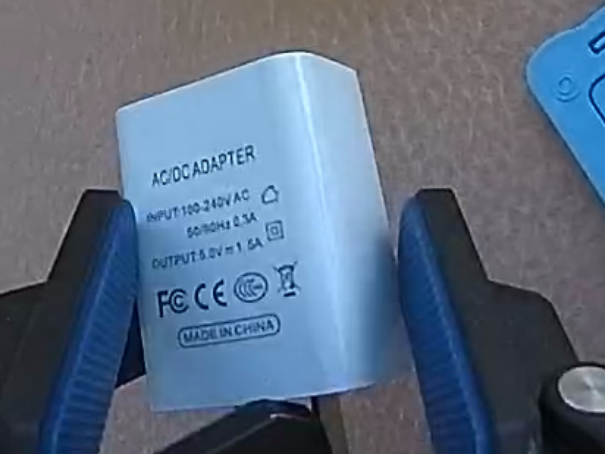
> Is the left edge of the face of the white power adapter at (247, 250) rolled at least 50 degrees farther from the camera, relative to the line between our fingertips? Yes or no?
No
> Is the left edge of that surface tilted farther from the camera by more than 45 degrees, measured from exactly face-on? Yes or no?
No
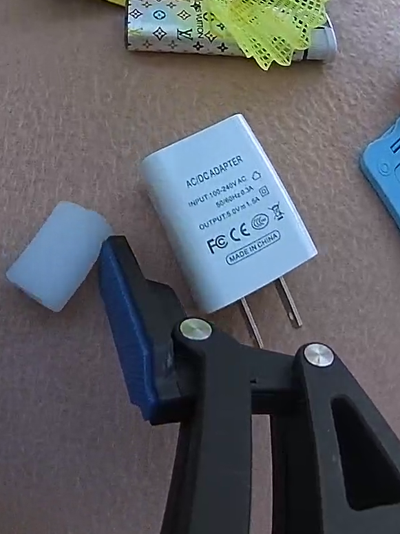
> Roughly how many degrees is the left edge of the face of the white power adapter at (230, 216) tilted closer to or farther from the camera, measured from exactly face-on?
12 degrees closer to the camera
